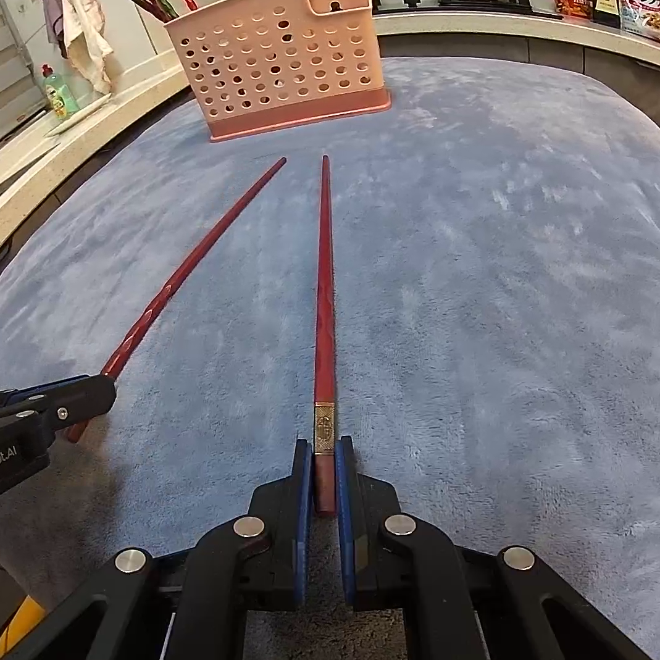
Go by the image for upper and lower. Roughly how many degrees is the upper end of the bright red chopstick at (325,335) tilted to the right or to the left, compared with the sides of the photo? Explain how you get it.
Ends: upper (326,155); lower (324,515)
Result: 0 degrees.
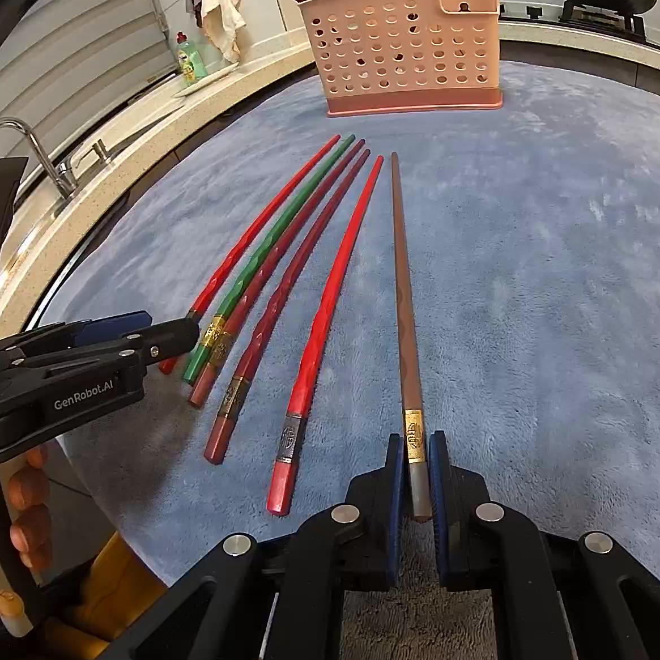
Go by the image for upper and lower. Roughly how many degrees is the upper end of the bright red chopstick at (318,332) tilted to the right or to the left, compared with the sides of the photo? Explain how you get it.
Ends: upper (381,156); lower (276,515)
Result: Right by 16 degrees.
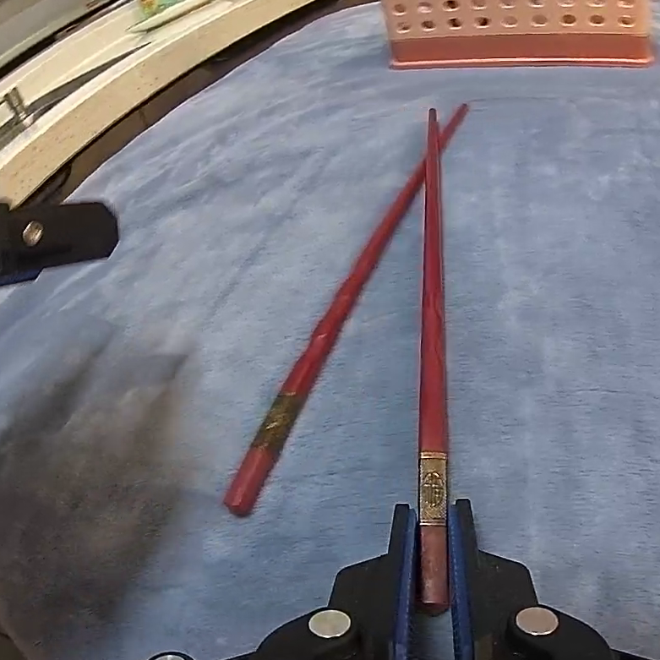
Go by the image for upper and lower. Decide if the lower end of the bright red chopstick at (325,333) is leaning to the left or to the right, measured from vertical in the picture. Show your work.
Ends: lower (234,513); upper (428,159)
Result: Left.
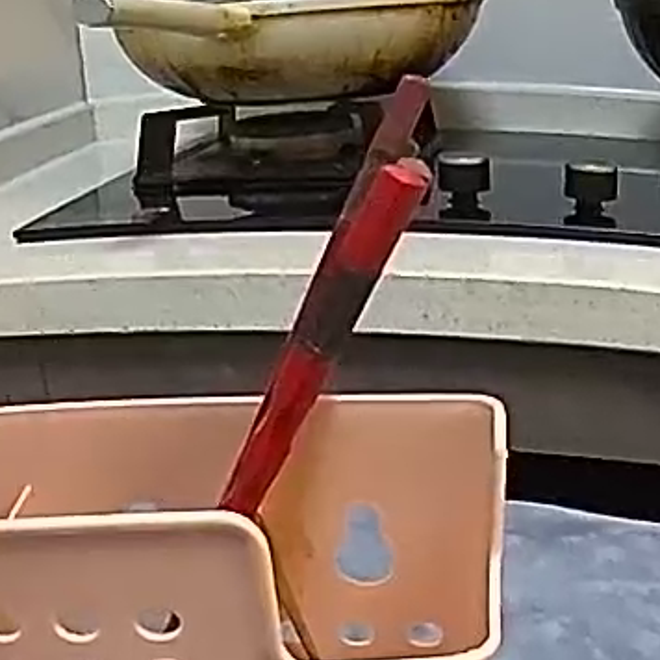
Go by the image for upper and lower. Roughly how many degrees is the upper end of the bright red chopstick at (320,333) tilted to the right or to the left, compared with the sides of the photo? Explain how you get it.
Ends: upper (407,156); lower (236,514)
Result: Right by 26 degrees.
